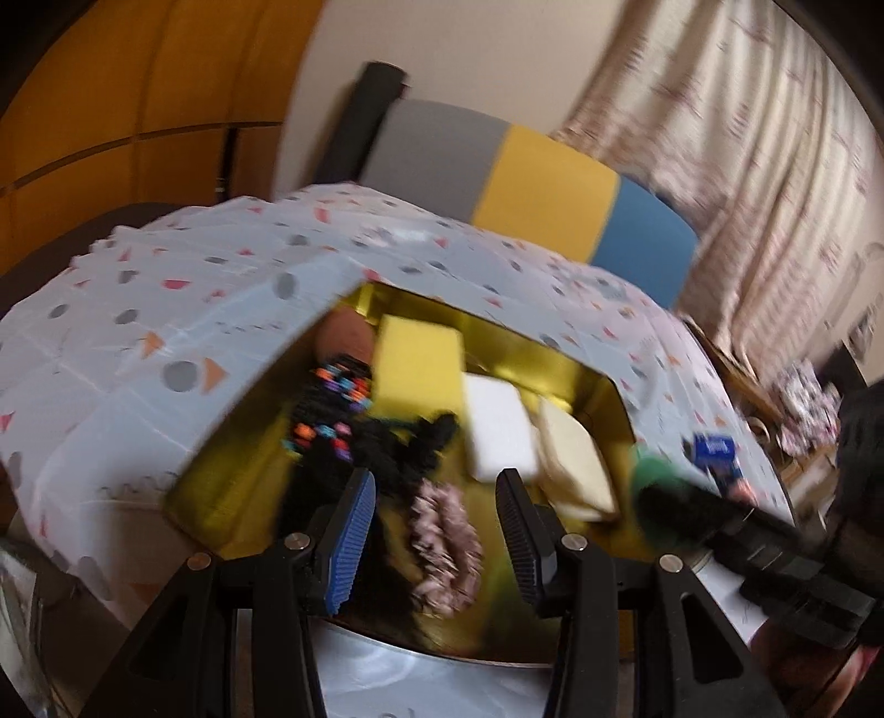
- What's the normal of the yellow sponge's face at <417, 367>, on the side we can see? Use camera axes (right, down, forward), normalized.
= [0.33, -0.71, -0.63]
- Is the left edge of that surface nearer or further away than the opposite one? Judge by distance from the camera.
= nearer
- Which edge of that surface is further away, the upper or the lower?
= the upper edge
